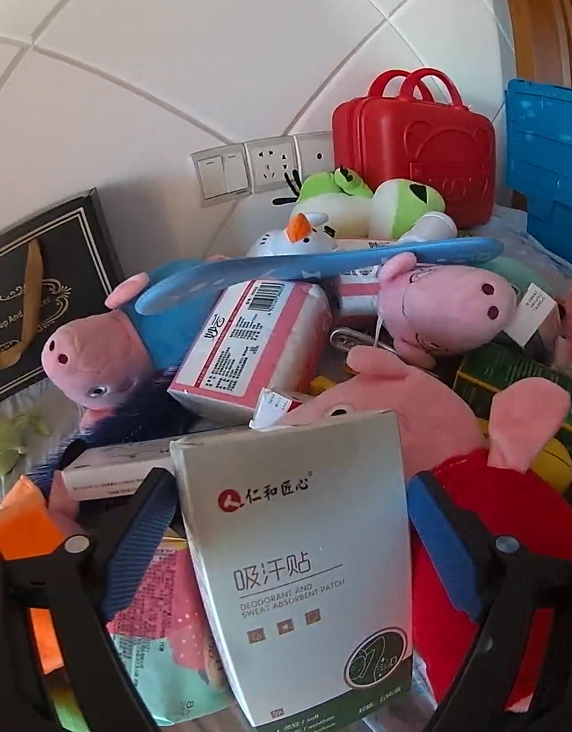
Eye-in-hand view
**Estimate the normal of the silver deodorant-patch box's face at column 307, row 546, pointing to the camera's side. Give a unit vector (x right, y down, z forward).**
[0.32, -0.14, -0.94]

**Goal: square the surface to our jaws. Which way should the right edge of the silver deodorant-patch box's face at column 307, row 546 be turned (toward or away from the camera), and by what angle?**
turn it toward the camera by 19°

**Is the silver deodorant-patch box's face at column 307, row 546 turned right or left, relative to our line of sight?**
right

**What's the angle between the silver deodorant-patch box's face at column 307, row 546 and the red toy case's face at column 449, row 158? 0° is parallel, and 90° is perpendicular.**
40°

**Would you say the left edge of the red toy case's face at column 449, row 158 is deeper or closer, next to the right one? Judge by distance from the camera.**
closer

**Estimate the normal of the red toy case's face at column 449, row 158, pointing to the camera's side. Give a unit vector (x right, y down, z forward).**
[0.42, 0.51, -0.75]

